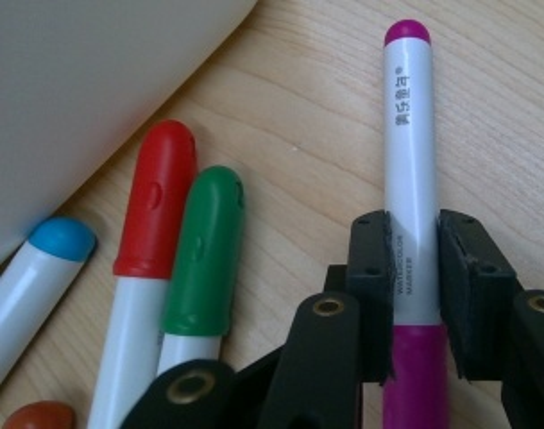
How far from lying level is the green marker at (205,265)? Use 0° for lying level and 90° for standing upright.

0°.

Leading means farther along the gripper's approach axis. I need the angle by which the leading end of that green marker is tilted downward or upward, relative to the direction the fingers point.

Up by 61°.

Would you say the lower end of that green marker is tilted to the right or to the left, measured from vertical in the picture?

Left.

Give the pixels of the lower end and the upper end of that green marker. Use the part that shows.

(187,373) and (222,166)

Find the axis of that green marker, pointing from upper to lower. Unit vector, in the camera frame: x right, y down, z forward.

(-0.13, 0.98, -0.16)

